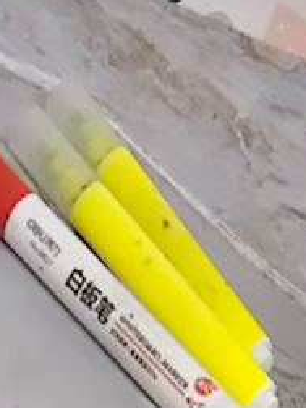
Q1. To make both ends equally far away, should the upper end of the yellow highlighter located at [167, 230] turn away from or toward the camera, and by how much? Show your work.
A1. Ends: upper [51, 85]; lower [272, 362]
Axis, lower to upper (right, down, forward): [-0.58, -0.57, 0.58]
Result: turn it 35° toward the camera

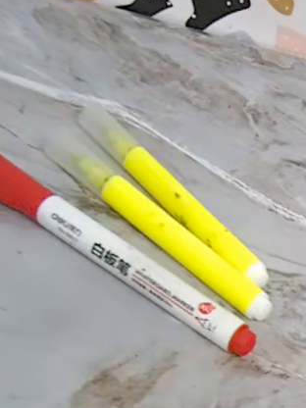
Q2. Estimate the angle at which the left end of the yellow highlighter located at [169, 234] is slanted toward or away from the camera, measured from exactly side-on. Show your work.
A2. Ends: left [51, 137]; right [267, 315]
Axis, right to left (right, down, forward): [-0.64, -0.52, 0.56]
Result: 33° away from the camera

